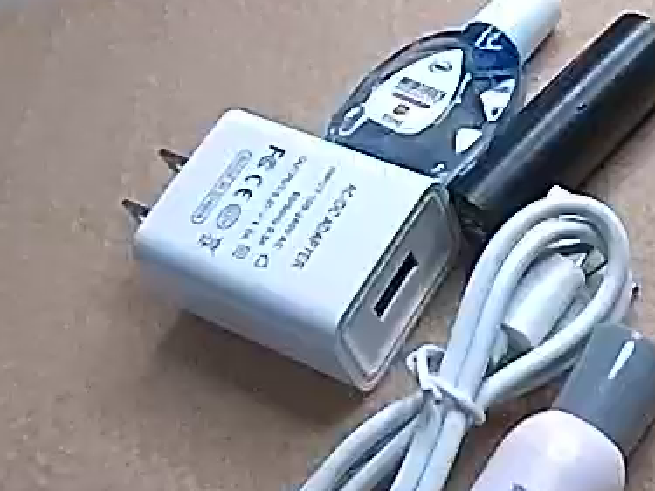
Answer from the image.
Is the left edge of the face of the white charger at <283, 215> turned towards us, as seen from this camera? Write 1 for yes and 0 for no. 0
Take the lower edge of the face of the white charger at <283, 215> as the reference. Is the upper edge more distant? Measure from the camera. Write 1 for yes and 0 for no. 1
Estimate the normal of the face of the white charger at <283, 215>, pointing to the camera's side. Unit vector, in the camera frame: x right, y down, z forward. (-0.32, -0.53, -0.79)
